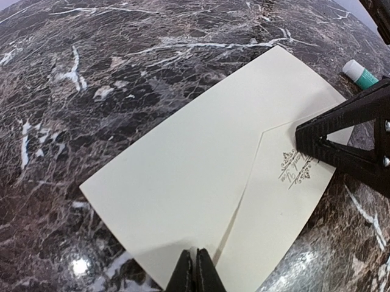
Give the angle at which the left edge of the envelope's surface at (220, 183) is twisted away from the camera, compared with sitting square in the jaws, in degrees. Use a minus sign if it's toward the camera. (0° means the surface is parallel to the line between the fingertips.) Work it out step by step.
Normal (right, down, forward): x=0.10, y=-0.47, z=-0.88
Line between the fingertips: x=1.00, y=-0.02, z=0.01
Result: -6

